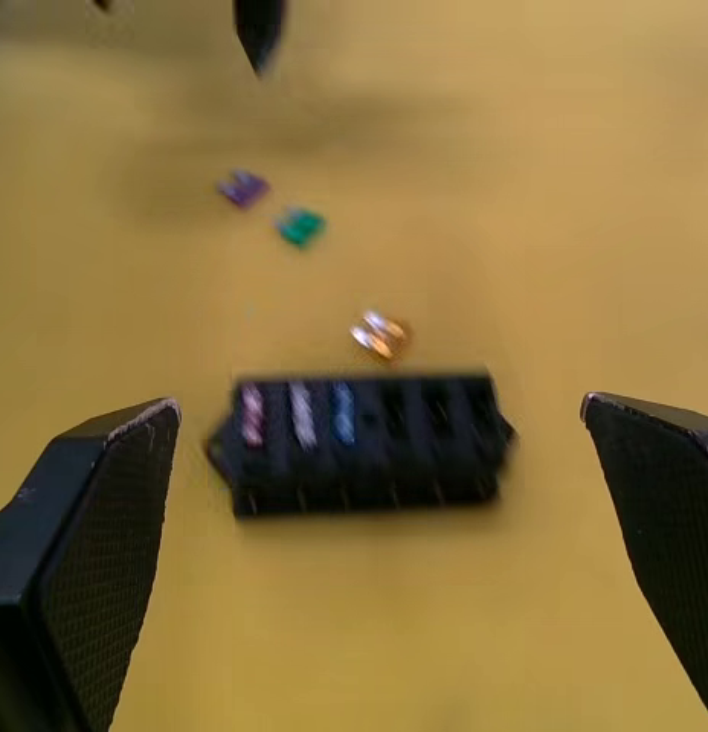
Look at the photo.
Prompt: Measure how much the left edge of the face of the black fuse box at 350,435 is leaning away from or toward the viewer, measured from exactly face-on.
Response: 5° toward the viewer

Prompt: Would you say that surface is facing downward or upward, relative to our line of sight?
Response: upward

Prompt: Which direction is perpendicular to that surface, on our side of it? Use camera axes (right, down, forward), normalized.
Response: x=0.08, y=-0.45, z=-0.89

